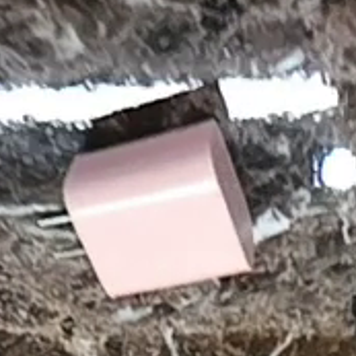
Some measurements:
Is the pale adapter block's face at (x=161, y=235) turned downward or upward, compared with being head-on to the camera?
Downward
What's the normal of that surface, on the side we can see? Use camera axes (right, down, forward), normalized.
x=-0.09, y=0.52, z=-0.85
